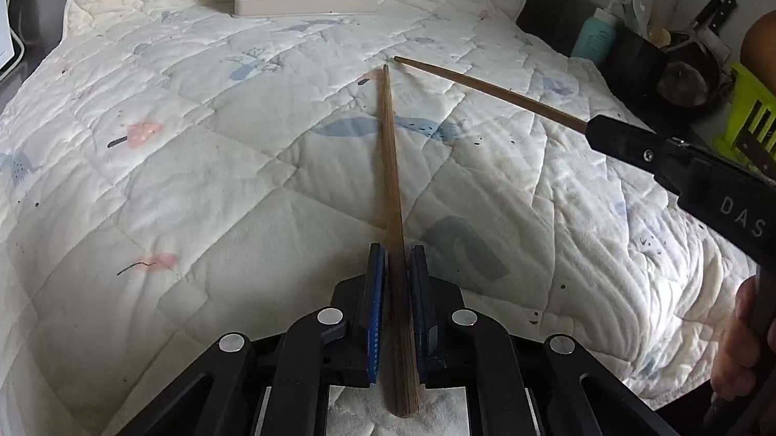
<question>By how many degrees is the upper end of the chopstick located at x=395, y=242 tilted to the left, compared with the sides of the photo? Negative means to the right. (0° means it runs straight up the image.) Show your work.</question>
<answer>Ends: upper x=384, y=64; lower x=407, y=416
Result: 4</answer>
